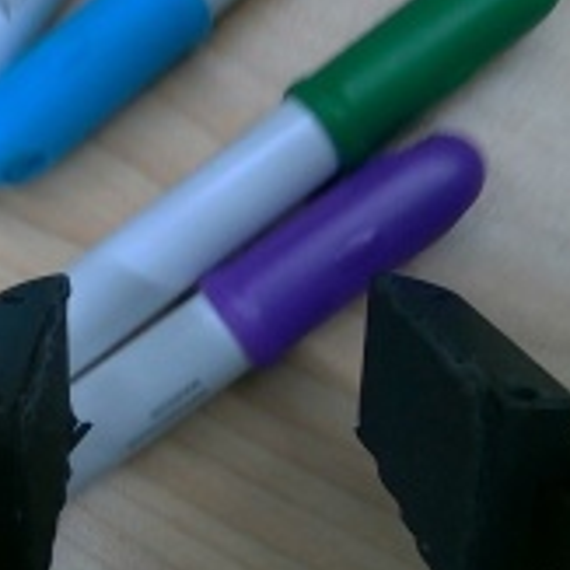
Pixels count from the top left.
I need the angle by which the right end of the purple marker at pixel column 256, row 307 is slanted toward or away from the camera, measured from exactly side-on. 4° away
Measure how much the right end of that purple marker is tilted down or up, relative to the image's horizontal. 37° up
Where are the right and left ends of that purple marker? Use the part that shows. column 470, row 144 and column 52, row 461
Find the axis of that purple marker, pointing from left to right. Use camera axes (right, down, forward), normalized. x=0.79, y=-0.61, z=0.11
